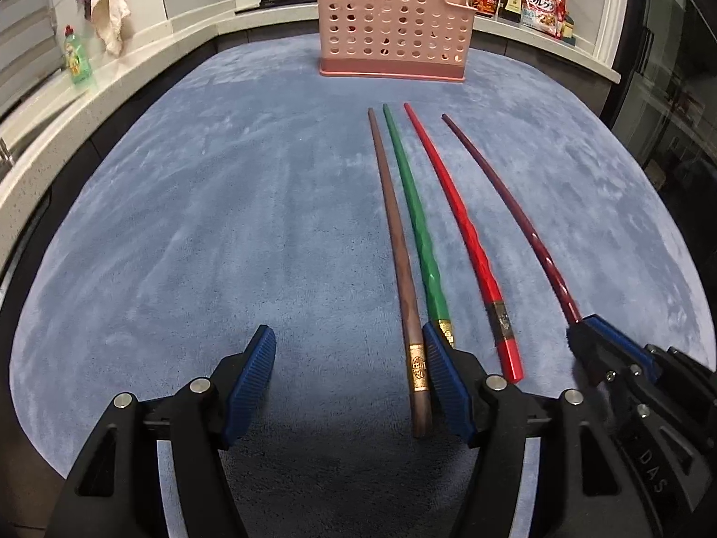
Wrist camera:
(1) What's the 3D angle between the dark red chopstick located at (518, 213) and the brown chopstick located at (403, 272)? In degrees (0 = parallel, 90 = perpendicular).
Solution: 9°
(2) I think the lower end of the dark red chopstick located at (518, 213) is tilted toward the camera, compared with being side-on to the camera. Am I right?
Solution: Yes
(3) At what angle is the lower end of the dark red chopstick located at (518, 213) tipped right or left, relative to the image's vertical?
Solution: 33° right
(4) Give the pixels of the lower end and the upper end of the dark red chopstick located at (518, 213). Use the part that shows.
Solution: (575, 322) and (442, 114)
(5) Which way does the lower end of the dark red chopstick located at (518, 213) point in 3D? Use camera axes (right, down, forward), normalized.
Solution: (0.21, 0.84, -0.50)
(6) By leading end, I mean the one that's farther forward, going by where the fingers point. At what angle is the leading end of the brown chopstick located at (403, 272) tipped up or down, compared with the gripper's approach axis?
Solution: 39° up
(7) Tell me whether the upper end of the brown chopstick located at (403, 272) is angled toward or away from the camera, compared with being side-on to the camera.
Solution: Away
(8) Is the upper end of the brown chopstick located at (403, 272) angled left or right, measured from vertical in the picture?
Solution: Left
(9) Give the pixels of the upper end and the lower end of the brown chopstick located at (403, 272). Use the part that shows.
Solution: (369, 108) and (424, 437)
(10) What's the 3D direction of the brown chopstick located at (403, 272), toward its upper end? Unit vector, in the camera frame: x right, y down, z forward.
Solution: (-0.06, -0.85, 0.53)
